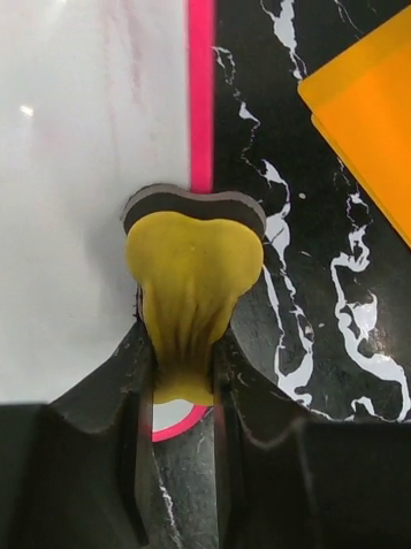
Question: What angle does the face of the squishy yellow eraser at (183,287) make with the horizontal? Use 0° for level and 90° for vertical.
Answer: 26 degrees.

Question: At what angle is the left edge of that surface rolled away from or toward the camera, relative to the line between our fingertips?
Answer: 0 degrees.

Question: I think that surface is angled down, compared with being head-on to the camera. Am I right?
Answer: Yes.

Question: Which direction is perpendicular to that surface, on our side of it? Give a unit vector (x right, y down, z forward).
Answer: [0.02, 0.35, -0.93]

